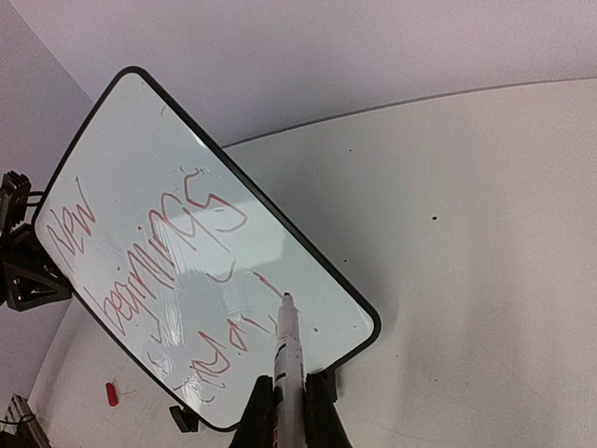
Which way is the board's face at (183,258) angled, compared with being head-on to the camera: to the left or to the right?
to the left
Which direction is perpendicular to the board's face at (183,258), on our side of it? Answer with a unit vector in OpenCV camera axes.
x=-0.10, y=0.21, z=-0.97
